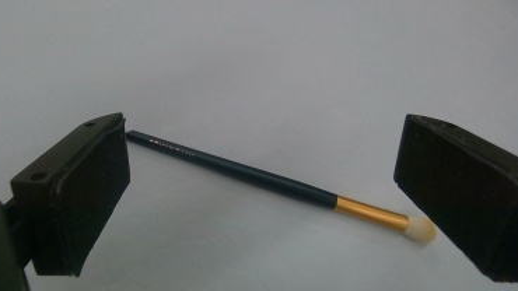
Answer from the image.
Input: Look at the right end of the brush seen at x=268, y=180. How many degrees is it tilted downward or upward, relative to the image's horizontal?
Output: down by 18 deg
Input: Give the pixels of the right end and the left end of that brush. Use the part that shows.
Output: x=435, y=234 and x=126, y=134
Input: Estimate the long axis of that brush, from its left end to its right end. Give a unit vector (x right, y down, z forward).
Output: x=0.95, y=0.30, z=0.01
